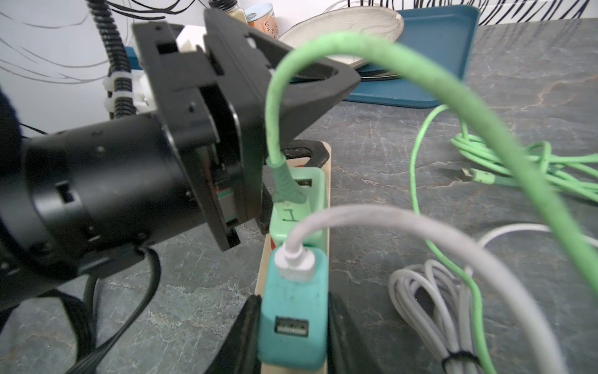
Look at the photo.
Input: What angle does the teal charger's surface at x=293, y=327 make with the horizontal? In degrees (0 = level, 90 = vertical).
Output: 17°
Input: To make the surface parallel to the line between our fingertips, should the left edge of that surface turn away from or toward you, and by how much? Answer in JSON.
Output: {"turn": "toward", "degrees": 6}
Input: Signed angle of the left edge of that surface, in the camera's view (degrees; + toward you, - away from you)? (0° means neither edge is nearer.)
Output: -6
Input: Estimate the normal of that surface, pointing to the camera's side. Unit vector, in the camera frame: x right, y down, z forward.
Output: x=-0.07, y=-0.38, z=-0.92
